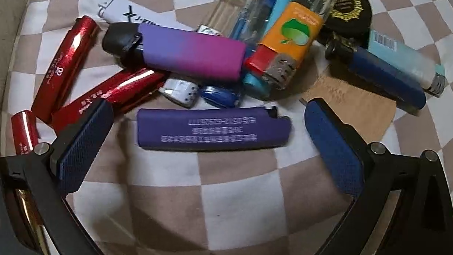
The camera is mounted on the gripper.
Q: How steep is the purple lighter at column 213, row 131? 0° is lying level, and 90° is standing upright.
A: 0°.
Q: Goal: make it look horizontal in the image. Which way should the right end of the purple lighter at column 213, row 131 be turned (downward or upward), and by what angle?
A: Turn it down by 2°.
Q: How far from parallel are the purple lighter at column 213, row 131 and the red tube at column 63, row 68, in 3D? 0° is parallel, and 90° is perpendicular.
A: 69°.
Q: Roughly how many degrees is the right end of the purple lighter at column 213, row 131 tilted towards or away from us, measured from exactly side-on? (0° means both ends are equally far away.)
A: Towards by 4°.
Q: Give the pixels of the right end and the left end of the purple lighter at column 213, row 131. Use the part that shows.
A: column 291, row 124 and column 136, row 129
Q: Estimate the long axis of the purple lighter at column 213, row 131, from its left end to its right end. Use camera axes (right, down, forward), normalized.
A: (1.00, -0.05, -0.01)
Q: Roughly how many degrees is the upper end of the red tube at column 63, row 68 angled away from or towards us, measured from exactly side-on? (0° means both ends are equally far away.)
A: Away by 2°.
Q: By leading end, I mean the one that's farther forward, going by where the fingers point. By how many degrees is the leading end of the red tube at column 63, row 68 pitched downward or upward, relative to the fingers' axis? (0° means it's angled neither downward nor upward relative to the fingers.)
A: Up by 48°.
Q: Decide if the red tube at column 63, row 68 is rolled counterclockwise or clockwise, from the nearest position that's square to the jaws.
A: CW.
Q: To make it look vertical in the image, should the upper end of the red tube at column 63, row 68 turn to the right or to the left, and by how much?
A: Turn it left by 26°.
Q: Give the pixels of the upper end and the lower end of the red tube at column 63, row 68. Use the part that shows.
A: column 91, row 18 and column 40, row 120
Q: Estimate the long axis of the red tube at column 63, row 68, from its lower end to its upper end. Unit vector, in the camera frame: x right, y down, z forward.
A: (0.31, -0.95, 0.09)
